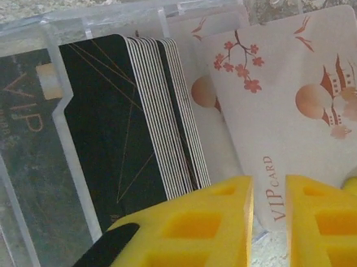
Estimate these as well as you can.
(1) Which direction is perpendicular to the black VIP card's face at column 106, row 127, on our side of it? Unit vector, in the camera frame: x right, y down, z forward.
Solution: [-0.26, 0.33, -0.91]
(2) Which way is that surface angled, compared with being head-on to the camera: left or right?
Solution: left
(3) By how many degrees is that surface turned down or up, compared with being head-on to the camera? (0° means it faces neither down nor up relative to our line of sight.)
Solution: 20 deg down
